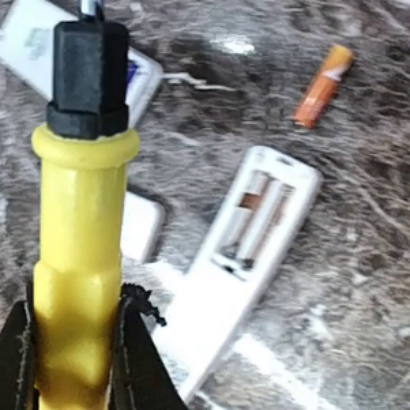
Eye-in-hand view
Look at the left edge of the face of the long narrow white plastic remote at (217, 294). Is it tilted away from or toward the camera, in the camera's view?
Away from the camera
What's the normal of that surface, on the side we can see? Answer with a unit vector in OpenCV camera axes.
[-0.40, -0.03, -0.92]
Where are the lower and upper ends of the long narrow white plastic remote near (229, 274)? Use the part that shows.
(159, 386) and (289, 157)
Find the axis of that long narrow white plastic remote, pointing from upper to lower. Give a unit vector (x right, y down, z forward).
[-0.45, 0.89, 0.11]
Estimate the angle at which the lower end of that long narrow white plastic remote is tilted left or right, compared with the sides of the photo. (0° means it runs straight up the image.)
30° left
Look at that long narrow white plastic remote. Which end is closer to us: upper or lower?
The upper end
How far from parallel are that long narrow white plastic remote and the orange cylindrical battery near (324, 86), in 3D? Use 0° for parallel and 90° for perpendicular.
10°
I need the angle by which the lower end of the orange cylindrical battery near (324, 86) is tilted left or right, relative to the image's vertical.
29° left
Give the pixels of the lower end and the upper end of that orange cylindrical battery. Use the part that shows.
(301, 125) and (345, 47)
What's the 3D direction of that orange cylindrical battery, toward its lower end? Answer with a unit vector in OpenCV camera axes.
[-0.55, 0.81, 0.22]
